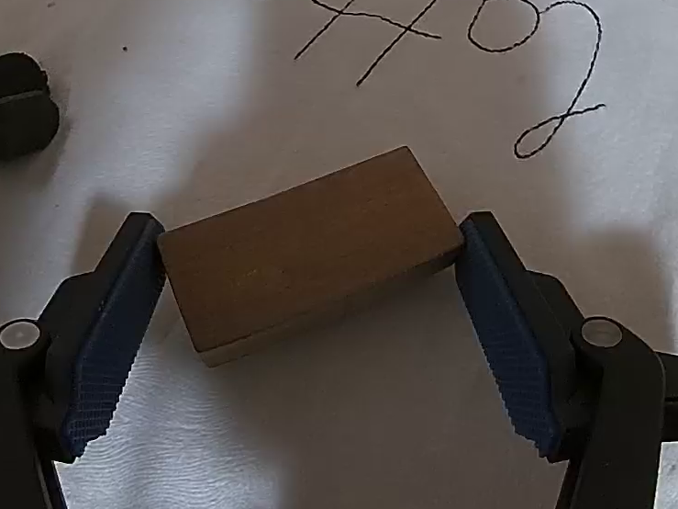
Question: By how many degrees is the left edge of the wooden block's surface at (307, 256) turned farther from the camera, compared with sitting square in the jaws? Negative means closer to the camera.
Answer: 1

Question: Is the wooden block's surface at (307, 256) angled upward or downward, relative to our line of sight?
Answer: upward

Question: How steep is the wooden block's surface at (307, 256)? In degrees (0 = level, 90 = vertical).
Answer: 9°

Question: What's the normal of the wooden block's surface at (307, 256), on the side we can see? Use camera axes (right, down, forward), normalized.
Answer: x=0.01, y=-0.38, z=-0.92

